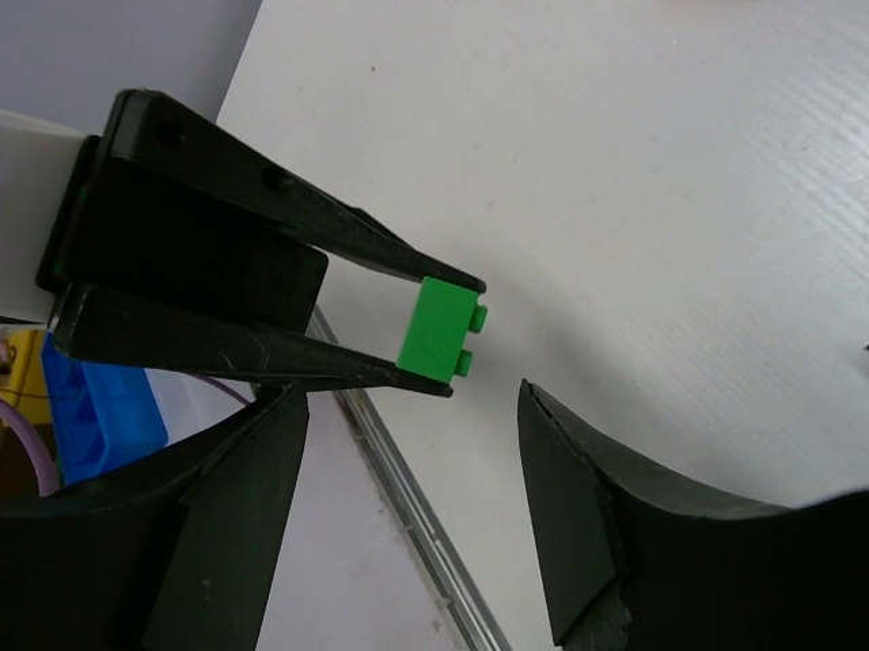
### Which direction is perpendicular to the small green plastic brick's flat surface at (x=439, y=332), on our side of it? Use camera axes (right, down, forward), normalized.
(0.04, -0.02, -1.00)

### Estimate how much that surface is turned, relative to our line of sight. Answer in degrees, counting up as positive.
0

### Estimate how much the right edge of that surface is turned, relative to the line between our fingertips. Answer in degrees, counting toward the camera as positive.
-2

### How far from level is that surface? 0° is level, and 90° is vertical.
45°

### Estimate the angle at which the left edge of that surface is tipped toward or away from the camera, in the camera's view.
3° toward

